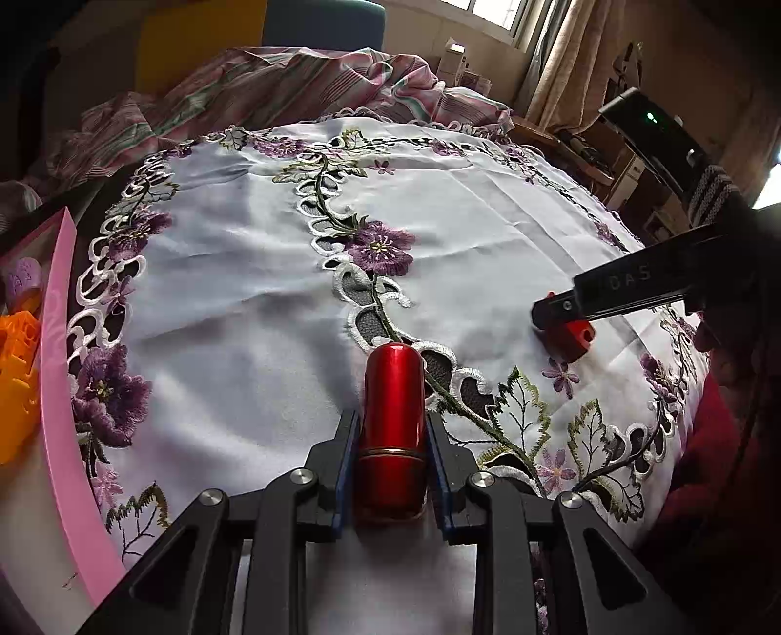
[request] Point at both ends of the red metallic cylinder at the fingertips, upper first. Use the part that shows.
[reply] (397, 343) and (388, 522)
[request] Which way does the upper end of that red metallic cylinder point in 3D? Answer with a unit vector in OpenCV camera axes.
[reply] (0.05, -0.75, 0.66)
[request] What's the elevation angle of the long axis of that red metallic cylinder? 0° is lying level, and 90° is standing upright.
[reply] 1°.
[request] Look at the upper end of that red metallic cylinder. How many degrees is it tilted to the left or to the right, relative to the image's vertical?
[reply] 3° to the right.
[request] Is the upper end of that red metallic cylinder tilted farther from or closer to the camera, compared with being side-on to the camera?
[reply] Farther from the camera.
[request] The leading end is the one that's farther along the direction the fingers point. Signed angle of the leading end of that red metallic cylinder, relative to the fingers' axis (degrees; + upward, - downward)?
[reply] 38
